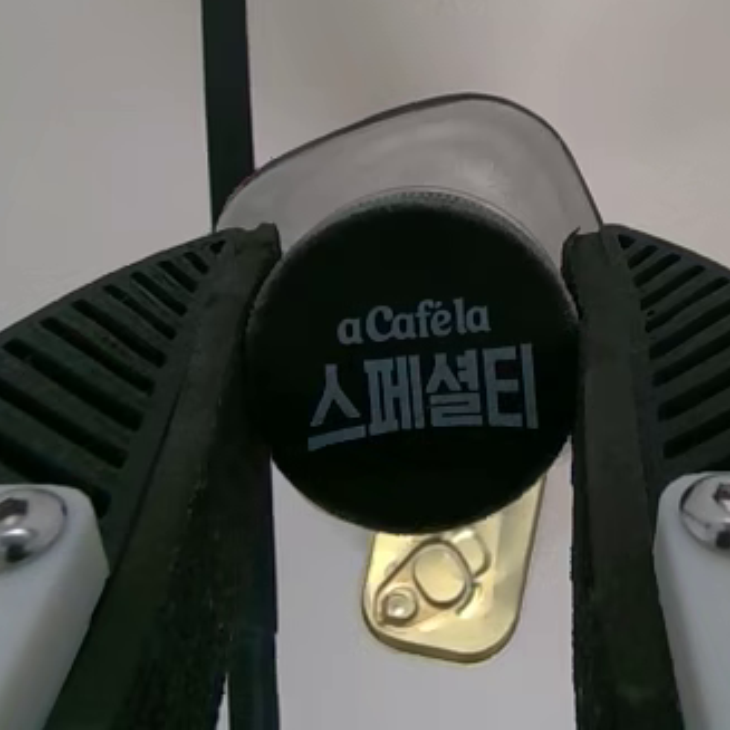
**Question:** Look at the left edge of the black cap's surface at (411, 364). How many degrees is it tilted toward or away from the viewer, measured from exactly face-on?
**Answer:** away by 4 degrees

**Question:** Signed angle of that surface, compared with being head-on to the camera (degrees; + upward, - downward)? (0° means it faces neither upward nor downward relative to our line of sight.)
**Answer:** -15

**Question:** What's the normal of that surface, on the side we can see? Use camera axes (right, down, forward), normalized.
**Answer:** x=-0.12, y=0.26, z=-0.96

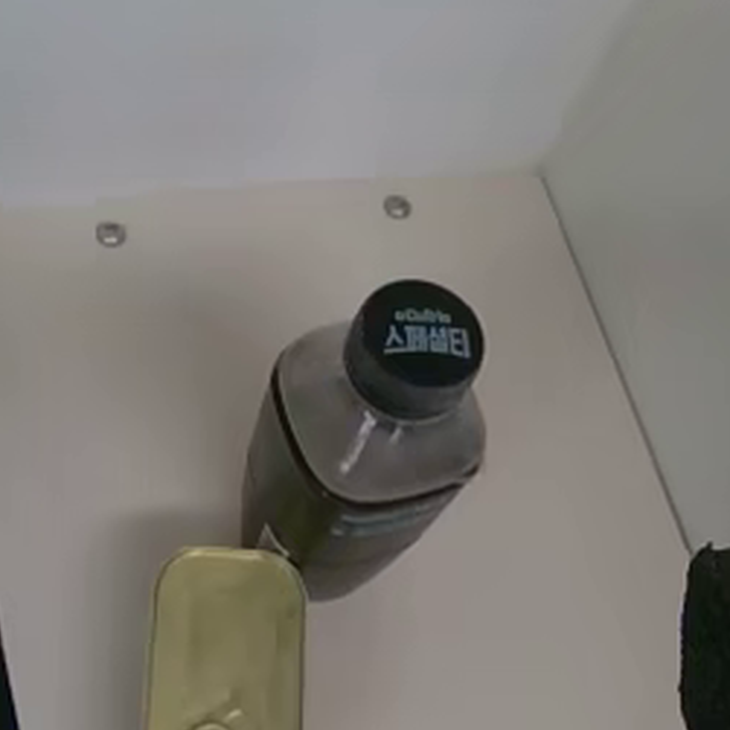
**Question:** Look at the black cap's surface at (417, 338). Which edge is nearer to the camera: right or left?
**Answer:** left

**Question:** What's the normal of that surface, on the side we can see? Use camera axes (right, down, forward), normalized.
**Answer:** x=0.27, y=-0.47, z=-0.84

